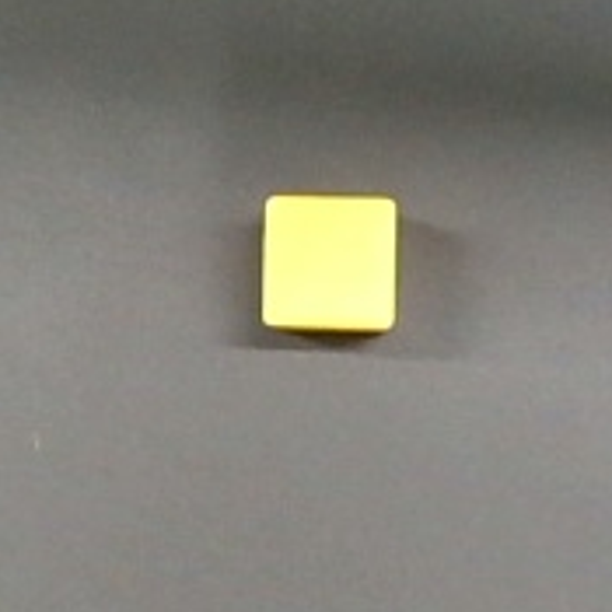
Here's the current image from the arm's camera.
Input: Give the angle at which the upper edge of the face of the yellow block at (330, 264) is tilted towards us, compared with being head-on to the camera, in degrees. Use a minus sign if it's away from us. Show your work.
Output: Normal (right, down, forward): x=-0.04, y=-0.06, z=-1.00
Result: -5
